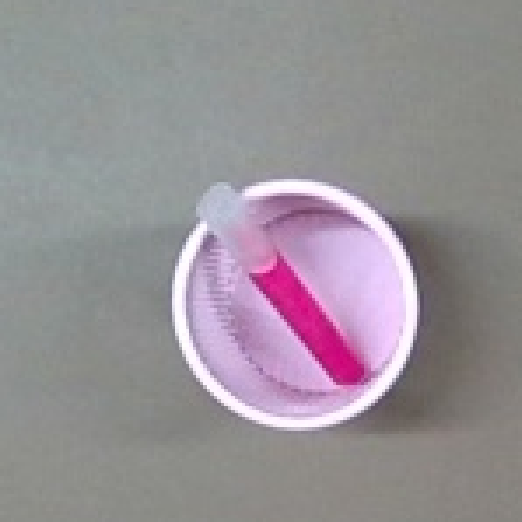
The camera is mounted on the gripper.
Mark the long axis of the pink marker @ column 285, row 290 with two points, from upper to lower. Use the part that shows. column 209, row 190 and column 358, row 386
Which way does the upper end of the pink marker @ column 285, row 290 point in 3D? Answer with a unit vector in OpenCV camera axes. x=-0.40, y=-0.52, z=-0.75
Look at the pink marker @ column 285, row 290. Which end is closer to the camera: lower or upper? upper
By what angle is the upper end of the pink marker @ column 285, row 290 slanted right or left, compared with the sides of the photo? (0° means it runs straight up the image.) left by 37 deg
